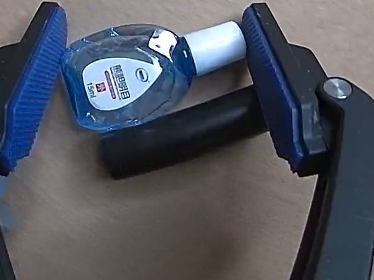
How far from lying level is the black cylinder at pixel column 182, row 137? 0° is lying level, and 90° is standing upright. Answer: 0°
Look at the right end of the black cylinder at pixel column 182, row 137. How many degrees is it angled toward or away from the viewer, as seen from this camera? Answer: 0°
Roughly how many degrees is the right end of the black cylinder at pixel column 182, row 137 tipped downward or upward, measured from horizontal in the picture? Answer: 20° upward
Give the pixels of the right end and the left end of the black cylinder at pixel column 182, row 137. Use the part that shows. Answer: column 261, row 105 and column 101, row 163
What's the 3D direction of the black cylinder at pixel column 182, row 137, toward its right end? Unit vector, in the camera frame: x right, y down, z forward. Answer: x=0.93, y=-0.36, z=0.01
